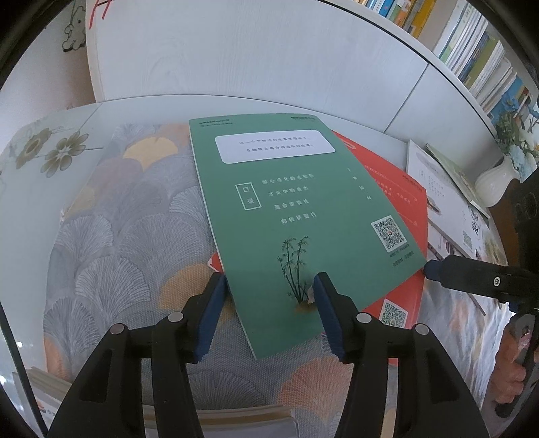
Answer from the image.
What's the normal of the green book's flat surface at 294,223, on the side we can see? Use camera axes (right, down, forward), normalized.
x=0.15, y=-0.52, z=-0.84

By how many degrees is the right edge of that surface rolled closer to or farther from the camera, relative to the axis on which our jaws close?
7° farther

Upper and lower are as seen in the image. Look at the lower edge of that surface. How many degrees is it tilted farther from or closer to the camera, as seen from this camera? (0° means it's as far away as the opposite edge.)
32° closer

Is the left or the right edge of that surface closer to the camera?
Left

